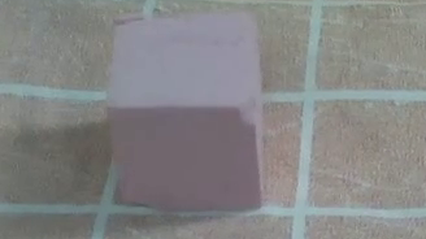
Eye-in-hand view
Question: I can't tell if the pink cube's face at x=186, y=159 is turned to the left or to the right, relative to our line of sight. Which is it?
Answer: to the left

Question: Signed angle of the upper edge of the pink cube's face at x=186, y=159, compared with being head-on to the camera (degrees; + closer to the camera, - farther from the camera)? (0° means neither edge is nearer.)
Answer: 46

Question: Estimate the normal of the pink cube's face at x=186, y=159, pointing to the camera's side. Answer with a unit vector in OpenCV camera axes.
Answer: [-0.09, 0.69, -0.72]

